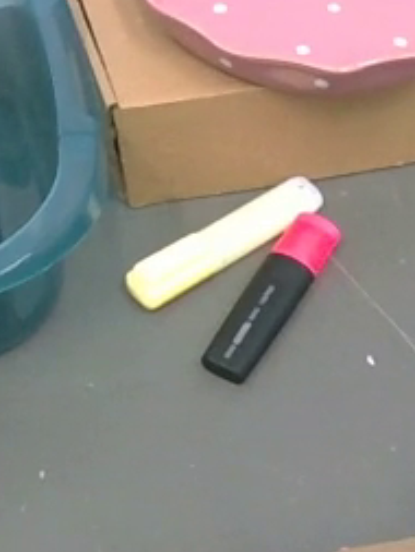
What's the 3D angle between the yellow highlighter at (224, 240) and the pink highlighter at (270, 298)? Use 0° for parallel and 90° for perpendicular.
21 degrees
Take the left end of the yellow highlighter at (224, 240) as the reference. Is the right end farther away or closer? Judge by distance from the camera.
Farther away
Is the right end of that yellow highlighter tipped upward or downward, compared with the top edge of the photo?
Upward
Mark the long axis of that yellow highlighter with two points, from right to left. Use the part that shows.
(317, 186) and (131, 294)
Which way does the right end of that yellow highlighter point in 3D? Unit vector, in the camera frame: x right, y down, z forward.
[0.79, -0.47, 0.39]
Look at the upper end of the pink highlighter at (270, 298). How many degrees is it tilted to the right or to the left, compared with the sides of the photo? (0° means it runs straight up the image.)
To the right by 35 degrees
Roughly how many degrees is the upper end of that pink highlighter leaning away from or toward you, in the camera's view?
Away from me by 31 degrees
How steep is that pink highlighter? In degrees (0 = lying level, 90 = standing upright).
3 degrees
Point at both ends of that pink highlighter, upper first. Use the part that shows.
(326, 217) and (217, 376)
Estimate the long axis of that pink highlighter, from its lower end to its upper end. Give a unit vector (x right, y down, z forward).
[0.53, -0.69, 0.50]
